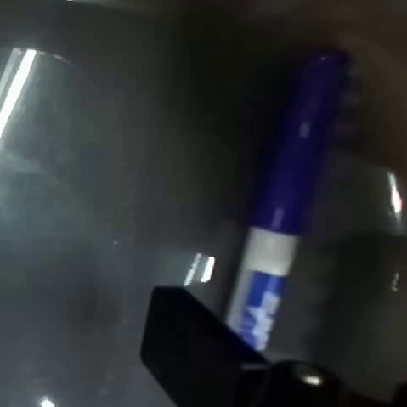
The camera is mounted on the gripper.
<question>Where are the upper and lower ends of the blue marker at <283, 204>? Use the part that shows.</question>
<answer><329, 50> and <241, 345></answer>
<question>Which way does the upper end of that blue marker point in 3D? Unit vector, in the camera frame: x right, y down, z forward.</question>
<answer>x=0.22, y=-0.97, z=-0.04</answer>
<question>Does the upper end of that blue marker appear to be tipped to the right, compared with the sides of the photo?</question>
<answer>Yes</answer>
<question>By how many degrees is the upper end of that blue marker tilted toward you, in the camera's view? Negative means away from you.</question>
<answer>1</answer>
